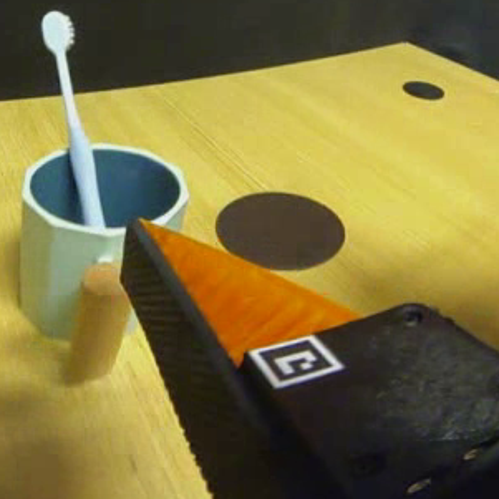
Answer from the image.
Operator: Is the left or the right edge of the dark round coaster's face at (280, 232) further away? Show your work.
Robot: Normal (right, down, forward): (0.24, -0.67, -0.70)
Result: Right
